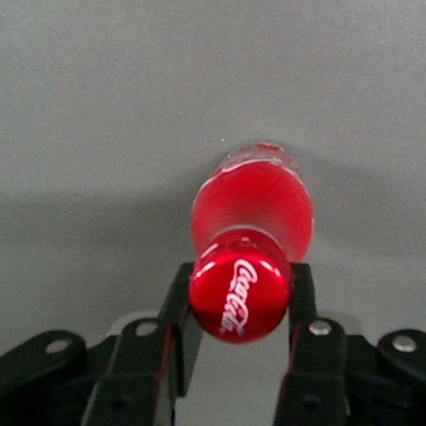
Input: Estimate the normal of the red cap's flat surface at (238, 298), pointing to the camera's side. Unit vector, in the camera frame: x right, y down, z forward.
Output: x=-0.05, y=0.23, z=-0.97
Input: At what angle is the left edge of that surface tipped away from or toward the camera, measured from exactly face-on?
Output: 0°
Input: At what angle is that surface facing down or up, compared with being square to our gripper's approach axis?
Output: up by 4°
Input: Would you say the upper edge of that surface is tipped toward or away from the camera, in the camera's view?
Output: toward
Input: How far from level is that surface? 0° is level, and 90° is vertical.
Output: 5°
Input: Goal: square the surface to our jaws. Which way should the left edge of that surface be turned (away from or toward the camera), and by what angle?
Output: turn it away from the camera by 4°
